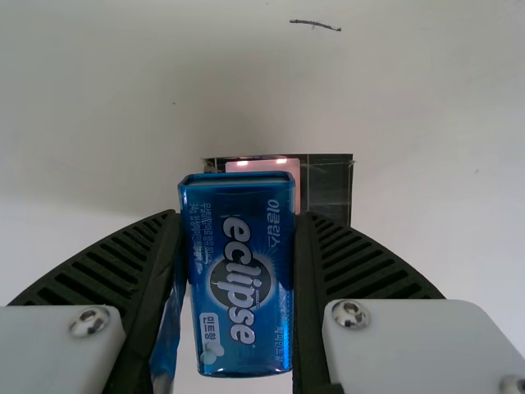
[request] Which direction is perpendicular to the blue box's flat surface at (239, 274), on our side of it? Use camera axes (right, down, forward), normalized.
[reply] x=0.00, y=0.20, z=-0.98
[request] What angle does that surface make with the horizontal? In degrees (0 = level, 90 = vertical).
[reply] 8°
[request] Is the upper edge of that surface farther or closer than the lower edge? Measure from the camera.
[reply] closer
